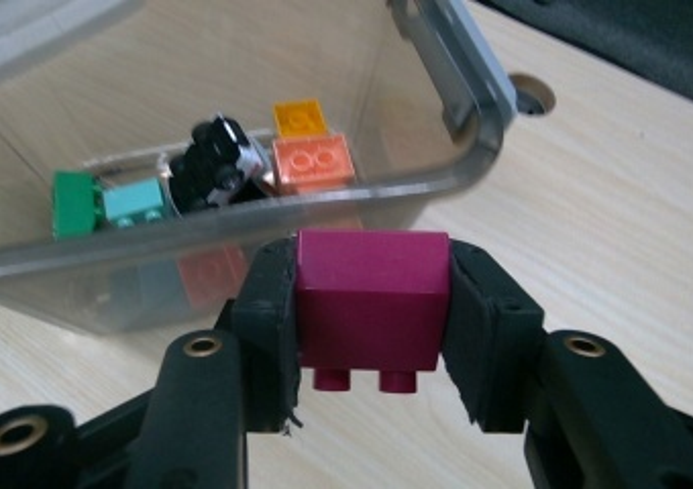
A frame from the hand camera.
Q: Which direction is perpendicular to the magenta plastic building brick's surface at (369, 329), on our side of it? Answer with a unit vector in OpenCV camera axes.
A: x=0.01, y=0.42, z=-0.91
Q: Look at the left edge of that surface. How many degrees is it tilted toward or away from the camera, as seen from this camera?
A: Toward the camera by 4°.
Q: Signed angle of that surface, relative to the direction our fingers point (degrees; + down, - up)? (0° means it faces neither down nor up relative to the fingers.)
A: 7
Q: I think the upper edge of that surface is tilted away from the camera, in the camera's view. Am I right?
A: No.
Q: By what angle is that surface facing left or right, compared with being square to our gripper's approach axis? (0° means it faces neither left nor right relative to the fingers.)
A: Left by 2°.
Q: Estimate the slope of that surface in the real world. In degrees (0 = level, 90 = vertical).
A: 52°.
